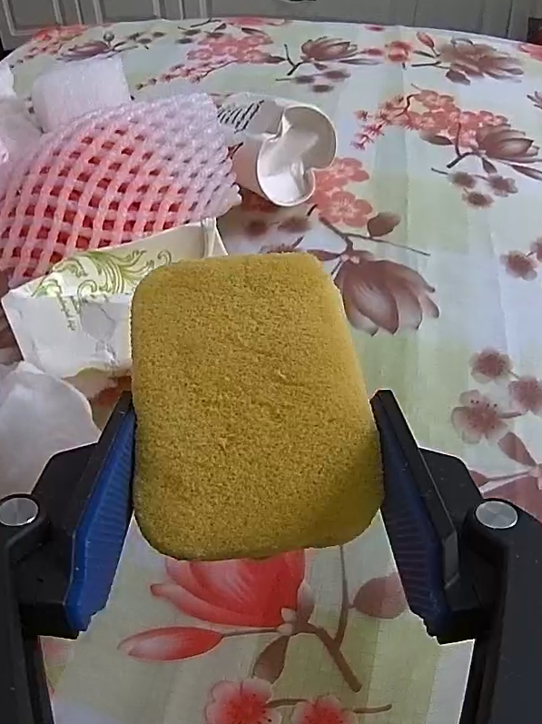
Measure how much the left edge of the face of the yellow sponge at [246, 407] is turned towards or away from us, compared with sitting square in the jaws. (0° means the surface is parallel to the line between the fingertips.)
towards us by 1 deg
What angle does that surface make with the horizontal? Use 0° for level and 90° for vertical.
12 deg
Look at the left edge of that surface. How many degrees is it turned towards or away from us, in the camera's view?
0 deg
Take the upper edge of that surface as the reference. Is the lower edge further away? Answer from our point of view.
no
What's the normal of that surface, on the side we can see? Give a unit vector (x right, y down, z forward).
x=0.04, y=-0.41, z=-0.91
